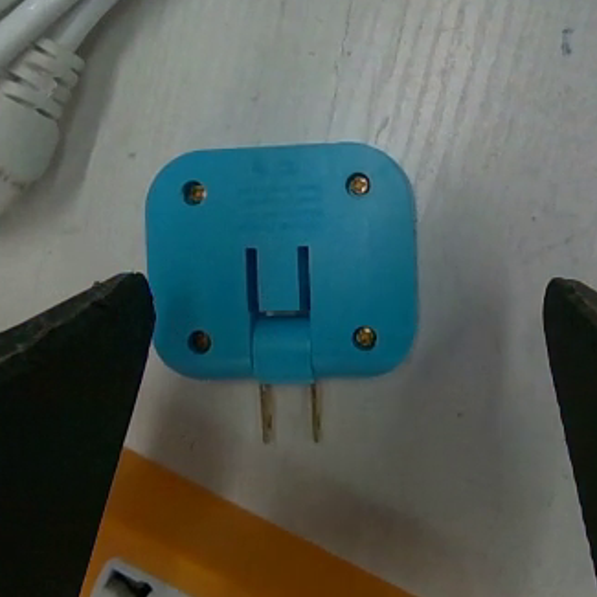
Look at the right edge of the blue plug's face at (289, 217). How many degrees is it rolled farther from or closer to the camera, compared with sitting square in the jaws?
Closer to the camera by 5 degrees
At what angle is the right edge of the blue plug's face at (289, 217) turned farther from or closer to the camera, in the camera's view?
Closer to the camera by 12 degrees
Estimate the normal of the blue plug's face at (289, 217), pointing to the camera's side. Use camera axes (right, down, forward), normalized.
(-0.19, 0.12, -0.97)
